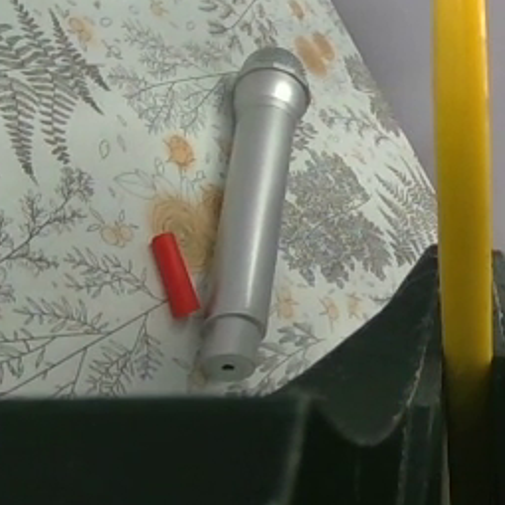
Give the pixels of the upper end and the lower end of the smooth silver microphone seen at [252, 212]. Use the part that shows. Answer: [278, 48] and [226, 382]
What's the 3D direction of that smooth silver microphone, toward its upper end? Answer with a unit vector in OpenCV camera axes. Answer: x=0.10, y=-0.77, z=0.64
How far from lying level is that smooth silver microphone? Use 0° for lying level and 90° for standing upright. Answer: 3°
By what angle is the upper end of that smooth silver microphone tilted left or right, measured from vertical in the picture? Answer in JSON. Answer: {"direction": "right", "degrees": 9}
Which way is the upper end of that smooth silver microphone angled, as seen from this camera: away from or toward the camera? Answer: away
